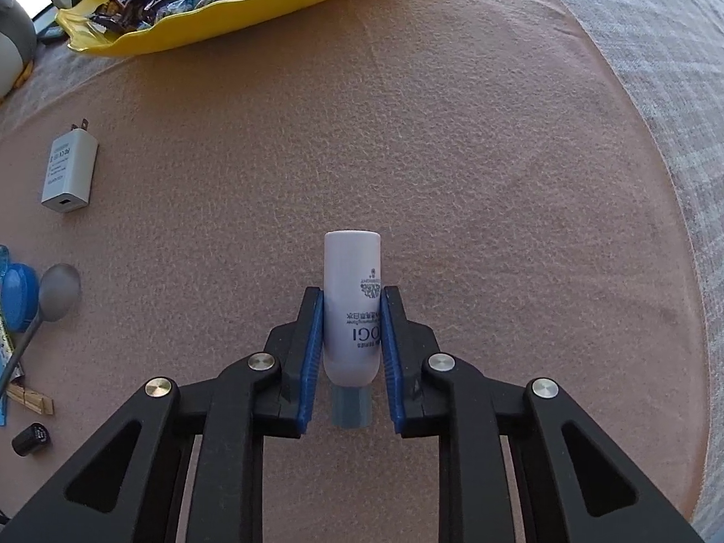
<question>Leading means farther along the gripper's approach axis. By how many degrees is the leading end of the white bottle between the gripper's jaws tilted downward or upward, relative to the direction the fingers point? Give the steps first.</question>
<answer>Ends: upper <351, 230>; lower <353, 429>
Axis, lower to upper (right, down, forward): (-0.01, -1.00, -0.08)
Fingers: (-0.03, -0.43, 0.90)
Result: Upward by 69 degrees.</answer>
